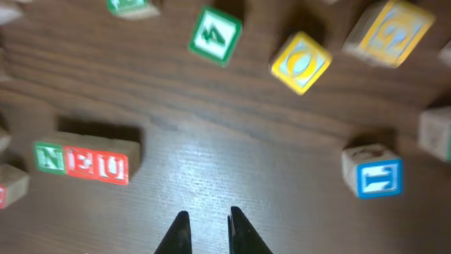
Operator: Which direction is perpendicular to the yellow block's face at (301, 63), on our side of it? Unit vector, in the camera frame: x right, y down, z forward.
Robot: x=-0.06, y=0.28, z=-0.96
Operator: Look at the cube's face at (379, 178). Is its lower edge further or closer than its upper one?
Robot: further
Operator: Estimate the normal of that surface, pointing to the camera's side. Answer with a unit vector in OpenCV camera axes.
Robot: x=-0.08, y=0.29, z=-0.95
